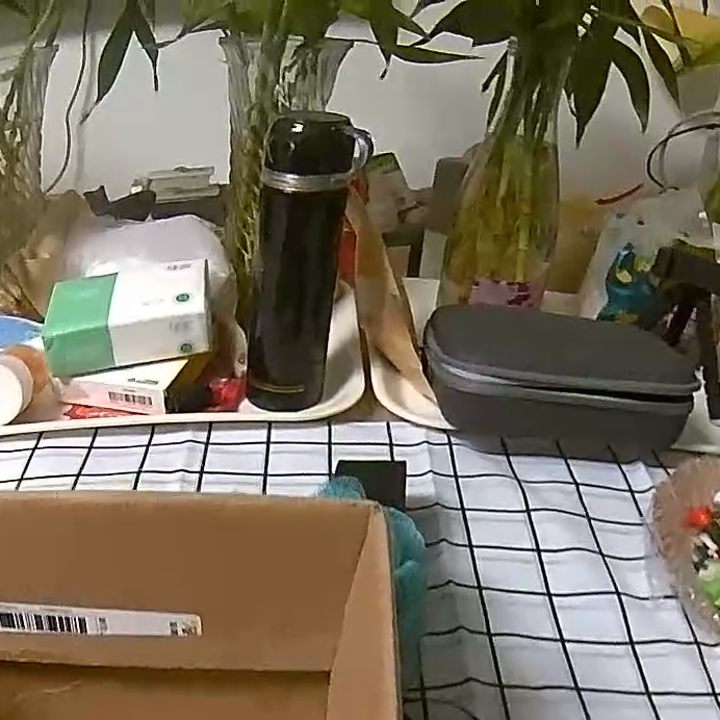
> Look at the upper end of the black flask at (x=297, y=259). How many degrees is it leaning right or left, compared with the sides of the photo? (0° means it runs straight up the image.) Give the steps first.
Ends: upper (x=319, y=111); lower (x=281, y=410)
Result: 7 deg right
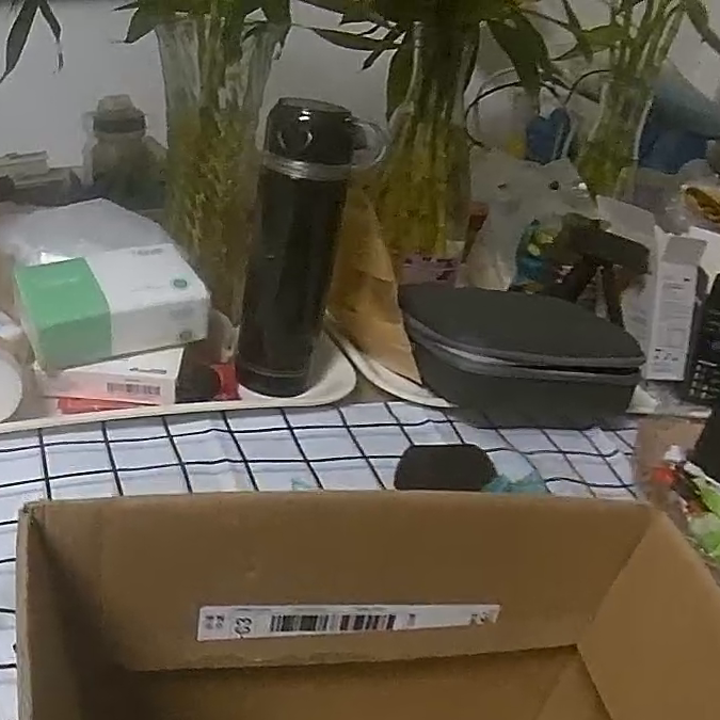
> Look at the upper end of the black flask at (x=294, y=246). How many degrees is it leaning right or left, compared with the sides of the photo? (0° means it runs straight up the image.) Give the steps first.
Ends: upper (x=319, y=100); lower (x=267, y=394)
Result: 10 deg right
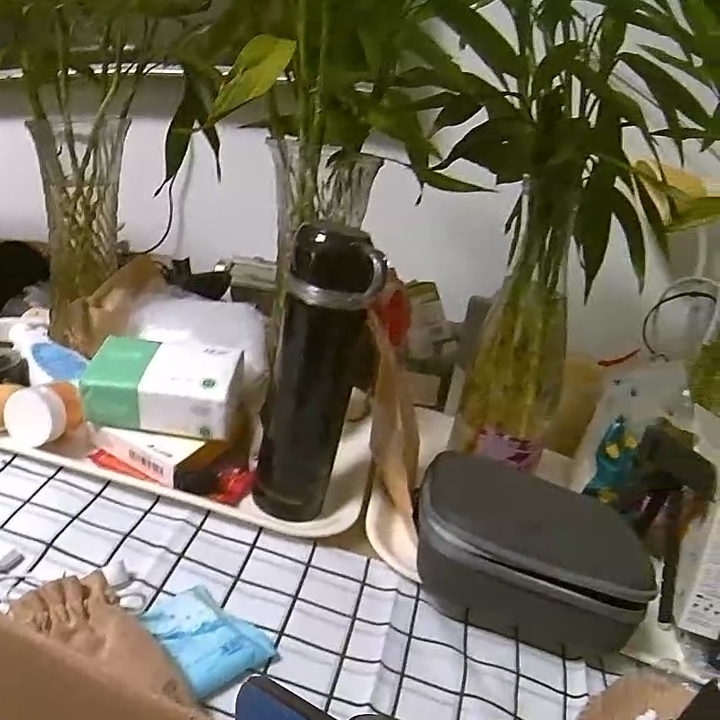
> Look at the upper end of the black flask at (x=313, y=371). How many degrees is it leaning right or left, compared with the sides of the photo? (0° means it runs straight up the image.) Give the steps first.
Ends: upper (x=340, y=225); lower (x=277, y=517)
Result: 12 deg right
